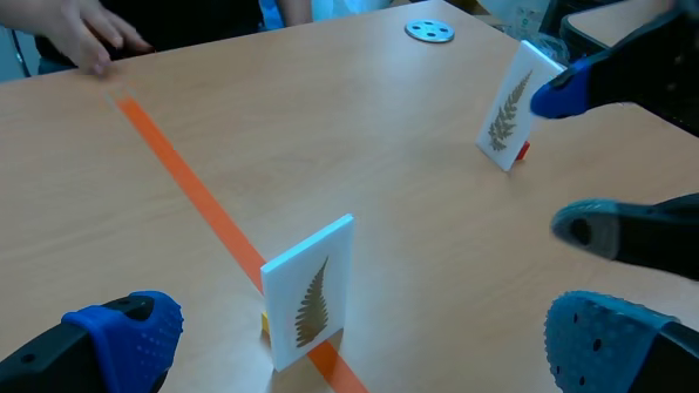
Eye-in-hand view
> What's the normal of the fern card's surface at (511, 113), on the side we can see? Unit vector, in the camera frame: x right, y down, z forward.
x=-0.84, y=0.11, z=-0.53
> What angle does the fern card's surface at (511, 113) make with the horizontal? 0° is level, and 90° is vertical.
80°.
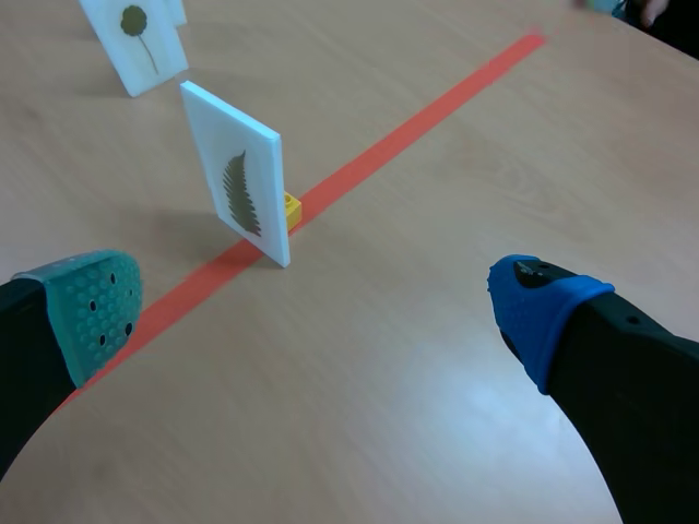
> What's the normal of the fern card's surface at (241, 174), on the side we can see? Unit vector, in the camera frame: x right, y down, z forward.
x=-0.59, y=0.65, z=-0.47
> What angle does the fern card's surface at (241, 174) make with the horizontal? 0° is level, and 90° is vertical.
87°.
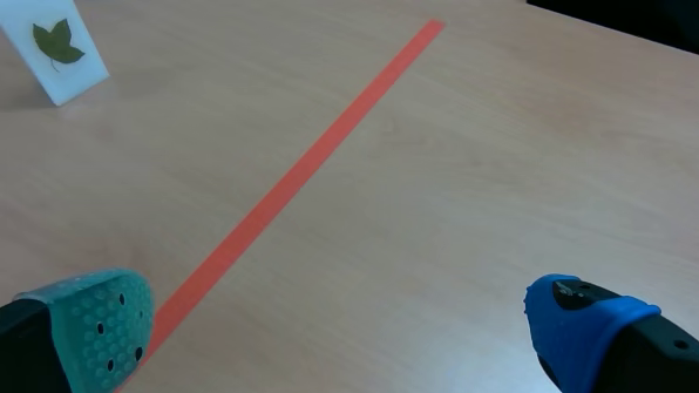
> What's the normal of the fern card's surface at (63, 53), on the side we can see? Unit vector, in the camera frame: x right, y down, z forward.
x=0.81, y=0.41, z=-0.42
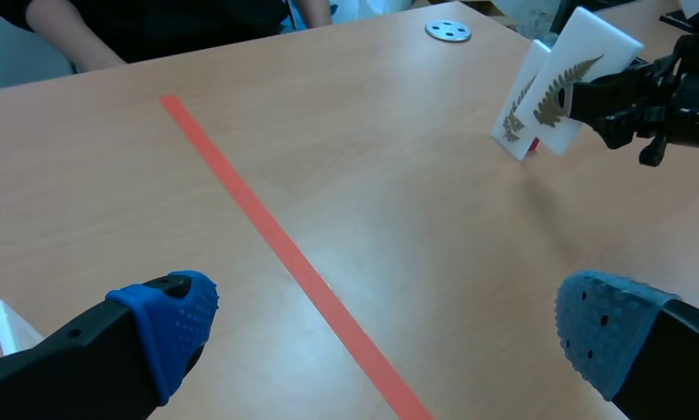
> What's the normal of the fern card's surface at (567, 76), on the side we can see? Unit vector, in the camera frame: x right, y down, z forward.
x=-0.88, y=0.24, z=-0.40
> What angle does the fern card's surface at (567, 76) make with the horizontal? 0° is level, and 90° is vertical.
87°.
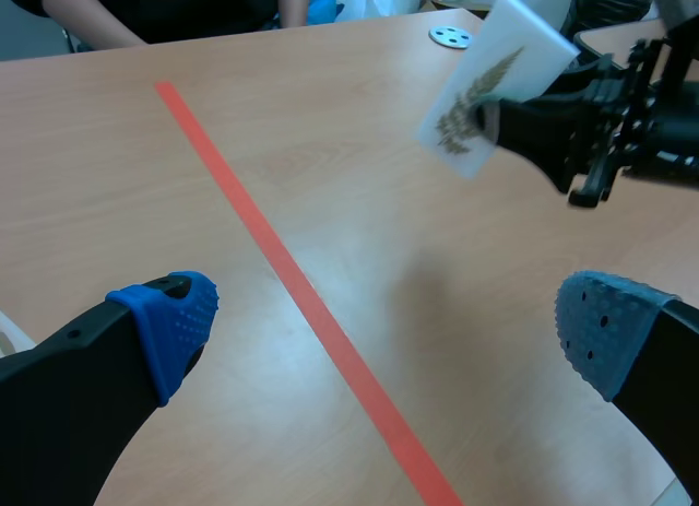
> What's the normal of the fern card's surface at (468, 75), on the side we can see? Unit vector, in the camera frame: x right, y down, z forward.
x=-0.41, y=0.61, z=-0.68
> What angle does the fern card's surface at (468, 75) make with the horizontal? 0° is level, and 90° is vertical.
84°.
